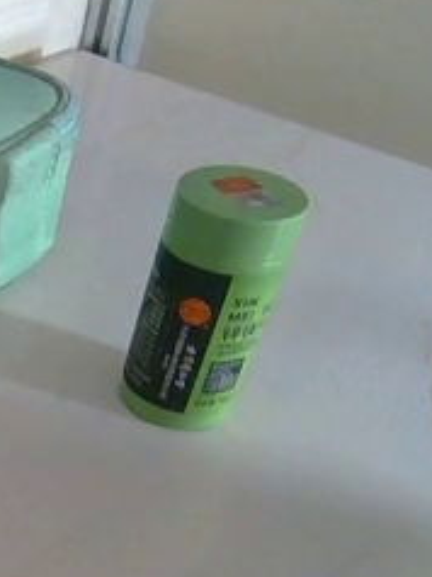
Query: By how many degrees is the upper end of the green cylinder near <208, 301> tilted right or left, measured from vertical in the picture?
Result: 19° right
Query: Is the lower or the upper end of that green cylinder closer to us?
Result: upper
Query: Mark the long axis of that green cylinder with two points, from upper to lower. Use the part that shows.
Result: <254, 169> and <165, 425>
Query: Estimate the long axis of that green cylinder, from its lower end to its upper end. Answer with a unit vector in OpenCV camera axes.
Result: [0.25, -0.86, -0.45]
